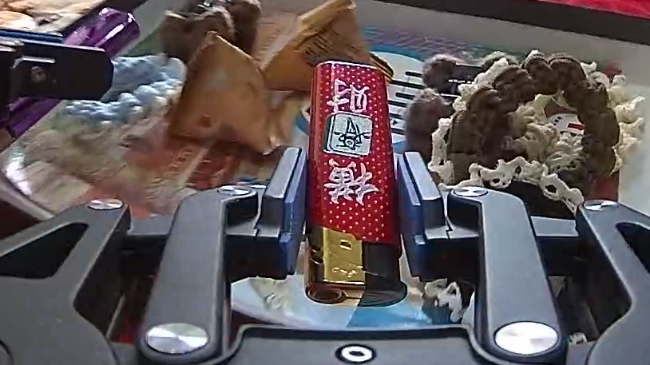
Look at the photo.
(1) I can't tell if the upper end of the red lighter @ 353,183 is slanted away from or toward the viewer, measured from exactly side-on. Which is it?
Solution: Away.
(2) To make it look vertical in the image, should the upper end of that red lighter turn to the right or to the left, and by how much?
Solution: Turn it right by 1°.
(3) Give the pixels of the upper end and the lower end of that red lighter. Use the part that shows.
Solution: 350,61 and 355,305
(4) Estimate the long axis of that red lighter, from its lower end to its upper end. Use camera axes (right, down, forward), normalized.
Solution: [0.02, -0.76, 0.65]
